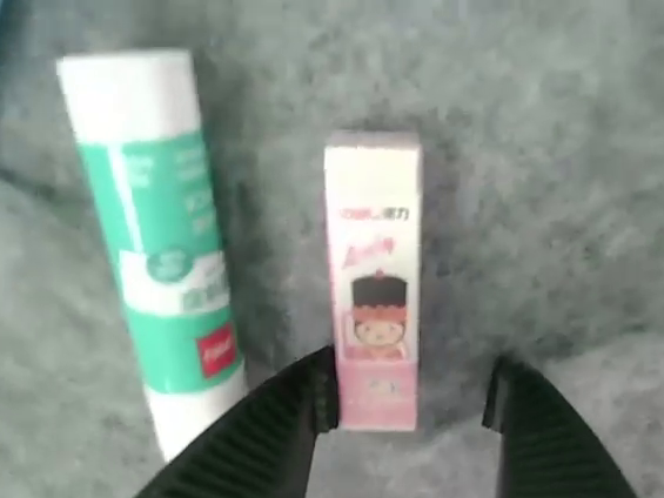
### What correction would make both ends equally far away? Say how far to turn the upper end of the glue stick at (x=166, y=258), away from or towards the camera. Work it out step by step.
Ends: upper (x=114, y=52); lower (x=213, y=445)
Axis, lower to upper (right, down, forward): x=-0.11, y=-0.94, z=-0.34
Result: turn it away from the camera by 20°

